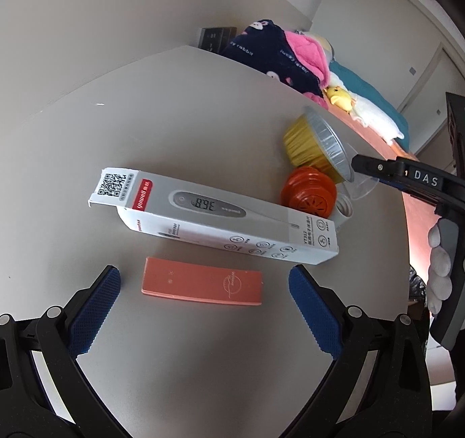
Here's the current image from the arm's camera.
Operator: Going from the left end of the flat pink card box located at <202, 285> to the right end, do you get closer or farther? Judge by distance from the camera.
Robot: Farther.
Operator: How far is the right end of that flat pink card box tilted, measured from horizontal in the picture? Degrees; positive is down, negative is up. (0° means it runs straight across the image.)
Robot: 7
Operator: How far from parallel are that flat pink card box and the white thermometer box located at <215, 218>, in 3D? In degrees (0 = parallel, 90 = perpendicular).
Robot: 4 degrees.
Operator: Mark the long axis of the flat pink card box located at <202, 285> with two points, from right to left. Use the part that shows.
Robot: <262, 290> and <143, 275>
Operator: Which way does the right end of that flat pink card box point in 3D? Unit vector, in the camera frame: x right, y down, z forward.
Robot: [0.95, 0.18, 0.27]
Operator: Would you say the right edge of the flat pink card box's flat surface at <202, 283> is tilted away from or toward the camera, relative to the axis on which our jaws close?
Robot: Away.
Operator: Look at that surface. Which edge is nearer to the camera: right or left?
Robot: Left.
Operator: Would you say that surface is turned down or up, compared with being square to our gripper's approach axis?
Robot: Up.
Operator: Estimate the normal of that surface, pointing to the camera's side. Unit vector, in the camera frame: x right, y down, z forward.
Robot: [0.32, -0.41, -0.85]
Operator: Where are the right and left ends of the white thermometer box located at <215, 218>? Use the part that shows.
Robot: <339, 249> and <91, 187>
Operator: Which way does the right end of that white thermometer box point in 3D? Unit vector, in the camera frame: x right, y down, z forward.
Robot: [0.94, 0.24, 0.23]
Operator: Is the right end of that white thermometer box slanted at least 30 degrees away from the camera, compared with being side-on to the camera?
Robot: No.
